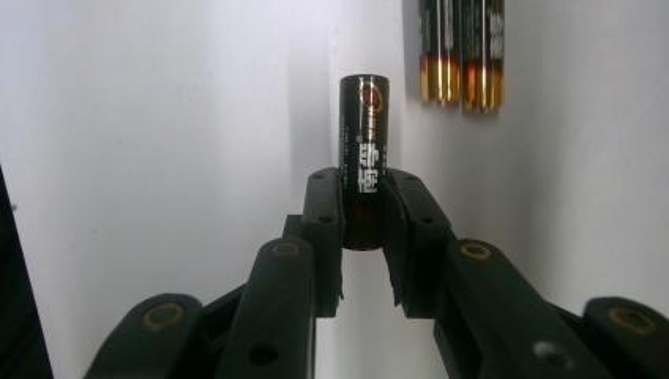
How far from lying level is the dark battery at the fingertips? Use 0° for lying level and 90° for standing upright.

5 deg

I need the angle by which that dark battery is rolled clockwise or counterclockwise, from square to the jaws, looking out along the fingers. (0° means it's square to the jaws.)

3 deg CCW

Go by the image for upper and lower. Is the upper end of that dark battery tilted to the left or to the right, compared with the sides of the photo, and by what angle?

1 deg left

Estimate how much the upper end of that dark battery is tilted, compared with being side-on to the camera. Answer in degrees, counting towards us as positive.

12

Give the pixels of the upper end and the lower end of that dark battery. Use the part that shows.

(361, 75) and (364, 250)

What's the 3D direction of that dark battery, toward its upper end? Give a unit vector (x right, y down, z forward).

[-0.04, -0.96, -0.26]

